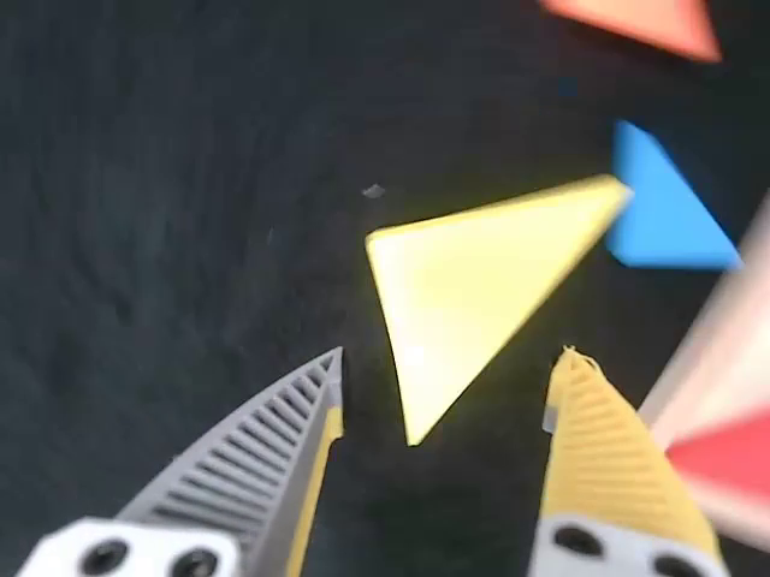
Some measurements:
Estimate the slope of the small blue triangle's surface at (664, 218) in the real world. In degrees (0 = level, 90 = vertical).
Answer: 1°
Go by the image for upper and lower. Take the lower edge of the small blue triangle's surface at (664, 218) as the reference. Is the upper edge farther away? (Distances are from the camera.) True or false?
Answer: False
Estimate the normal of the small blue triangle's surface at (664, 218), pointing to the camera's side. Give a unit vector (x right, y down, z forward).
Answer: x=0.03, y=0.39, z=-0.92
